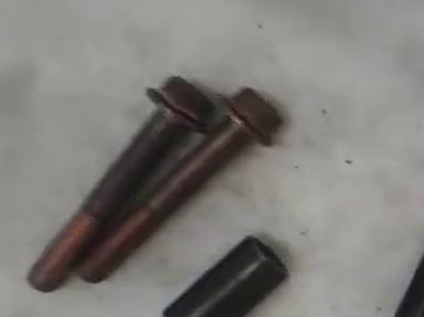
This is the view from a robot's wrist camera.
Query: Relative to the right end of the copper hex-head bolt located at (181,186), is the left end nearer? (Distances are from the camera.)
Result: no
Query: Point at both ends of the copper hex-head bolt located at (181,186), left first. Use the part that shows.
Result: (85,278) and (269,100)
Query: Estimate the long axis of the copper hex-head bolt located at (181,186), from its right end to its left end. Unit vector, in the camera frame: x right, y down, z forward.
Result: [-0.68, 0.70, 0.20]
